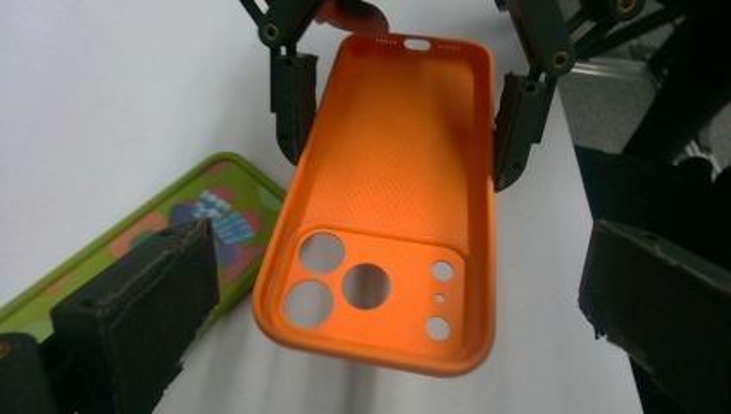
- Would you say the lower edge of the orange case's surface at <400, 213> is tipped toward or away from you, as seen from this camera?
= Toward
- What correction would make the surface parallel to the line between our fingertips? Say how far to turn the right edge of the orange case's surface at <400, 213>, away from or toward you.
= 0°
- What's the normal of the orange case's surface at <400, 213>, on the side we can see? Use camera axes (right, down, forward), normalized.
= (0.00, -0.50, -0.87)
